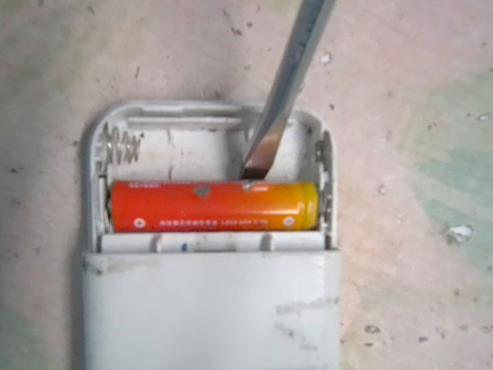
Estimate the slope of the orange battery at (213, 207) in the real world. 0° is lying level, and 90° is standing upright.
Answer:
0 degrees.
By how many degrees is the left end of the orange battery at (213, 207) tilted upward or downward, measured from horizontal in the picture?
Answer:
1 degree upward.
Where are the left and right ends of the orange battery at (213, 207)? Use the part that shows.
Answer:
(109, 205) and (317, 209)
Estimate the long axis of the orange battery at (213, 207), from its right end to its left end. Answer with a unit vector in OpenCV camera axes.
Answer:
(-0.99, -0.03, -0.14)
